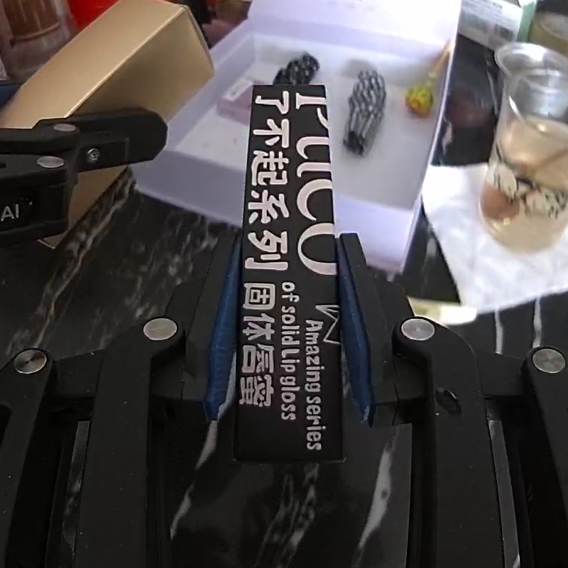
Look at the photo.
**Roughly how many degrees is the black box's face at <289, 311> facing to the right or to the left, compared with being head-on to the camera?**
1° right

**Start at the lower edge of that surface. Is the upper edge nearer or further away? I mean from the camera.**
further away

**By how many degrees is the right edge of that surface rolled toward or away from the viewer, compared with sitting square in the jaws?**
0°

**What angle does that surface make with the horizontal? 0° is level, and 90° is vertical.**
10°

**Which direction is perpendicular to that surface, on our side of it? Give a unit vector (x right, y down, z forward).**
[0.00, -0.36, -0.93]

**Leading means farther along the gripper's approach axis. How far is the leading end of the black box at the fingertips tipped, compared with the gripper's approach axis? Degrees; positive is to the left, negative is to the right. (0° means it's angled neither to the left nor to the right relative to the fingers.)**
0

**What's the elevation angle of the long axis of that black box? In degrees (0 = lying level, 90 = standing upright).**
10°

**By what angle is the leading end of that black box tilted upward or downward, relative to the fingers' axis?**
34° up

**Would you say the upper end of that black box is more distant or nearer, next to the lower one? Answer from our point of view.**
more distant

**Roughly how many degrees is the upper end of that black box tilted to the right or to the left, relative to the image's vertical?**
0°

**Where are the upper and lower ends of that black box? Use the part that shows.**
<291, 85> and <288, 462>

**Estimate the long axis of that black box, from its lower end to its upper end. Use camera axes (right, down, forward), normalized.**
[0.01, -0.94, 0.35]

